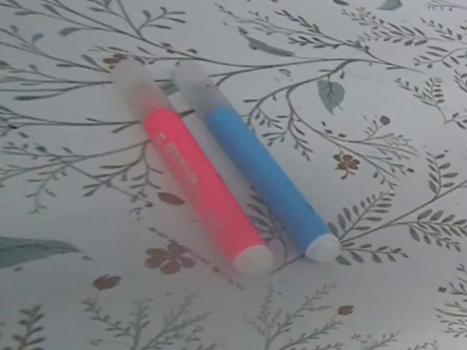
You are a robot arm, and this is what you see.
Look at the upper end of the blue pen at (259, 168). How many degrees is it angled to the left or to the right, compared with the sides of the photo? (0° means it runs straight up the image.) Left by 38°
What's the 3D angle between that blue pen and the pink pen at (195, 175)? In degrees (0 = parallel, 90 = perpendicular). 2°
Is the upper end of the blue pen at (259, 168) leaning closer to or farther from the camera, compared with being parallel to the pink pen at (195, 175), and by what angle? Closer by 1°
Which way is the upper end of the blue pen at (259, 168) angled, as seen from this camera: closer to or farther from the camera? Farther
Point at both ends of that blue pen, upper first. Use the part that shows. (177, 63) and (331, 260)
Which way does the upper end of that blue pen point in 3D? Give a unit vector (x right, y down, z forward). (-0.35, -0.58, 0.73)
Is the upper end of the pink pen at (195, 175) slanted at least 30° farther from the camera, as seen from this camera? Yes
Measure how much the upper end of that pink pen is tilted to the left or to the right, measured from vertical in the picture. Left by 33°
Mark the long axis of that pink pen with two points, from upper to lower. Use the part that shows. (120, 60) and (260, 275)
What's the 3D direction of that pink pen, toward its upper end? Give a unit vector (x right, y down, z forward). (-0.31, -0.59, 0.75)
